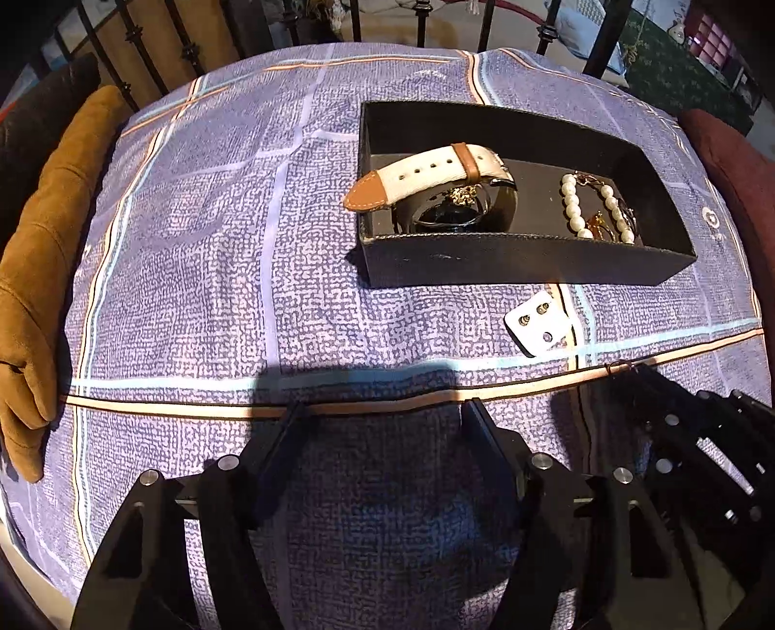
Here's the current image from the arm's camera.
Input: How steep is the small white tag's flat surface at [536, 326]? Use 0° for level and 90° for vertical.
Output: 1°
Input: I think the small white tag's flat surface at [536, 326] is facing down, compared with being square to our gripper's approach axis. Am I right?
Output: no
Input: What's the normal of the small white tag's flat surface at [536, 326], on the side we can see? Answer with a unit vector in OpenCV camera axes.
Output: (0.01, -0.32, -0.95)
